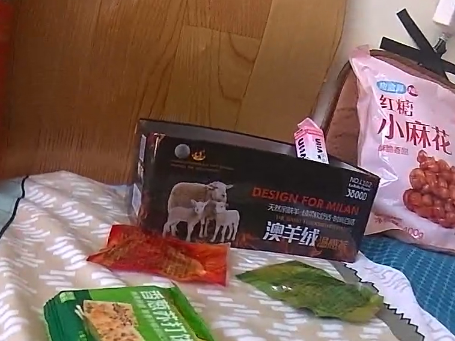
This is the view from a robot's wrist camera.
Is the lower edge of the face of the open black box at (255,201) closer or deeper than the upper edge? deeper
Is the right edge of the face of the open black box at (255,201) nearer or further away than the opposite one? further away
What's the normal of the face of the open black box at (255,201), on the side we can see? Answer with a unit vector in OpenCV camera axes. x=0.27, y=0.22, z=-0.94
